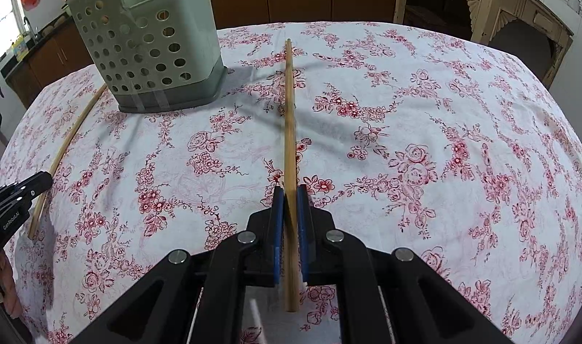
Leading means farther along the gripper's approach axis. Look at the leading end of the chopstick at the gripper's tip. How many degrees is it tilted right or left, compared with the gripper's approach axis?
1° left

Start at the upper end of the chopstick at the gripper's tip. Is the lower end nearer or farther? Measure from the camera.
Nearer

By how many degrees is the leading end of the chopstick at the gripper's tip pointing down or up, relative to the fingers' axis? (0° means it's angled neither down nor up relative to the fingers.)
34° up

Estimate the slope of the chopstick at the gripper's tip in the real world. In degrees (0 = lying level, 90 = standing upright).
1°

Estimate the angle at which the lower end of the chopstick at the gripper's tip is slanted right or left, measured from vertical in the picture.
1° right

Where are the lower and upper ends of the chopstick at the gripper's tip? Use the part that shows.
(292, 311) and (288, 39)

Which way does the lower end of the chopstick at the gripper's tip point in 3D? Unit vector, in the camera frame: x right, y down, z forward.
[0.01, 0.84, -0.54]

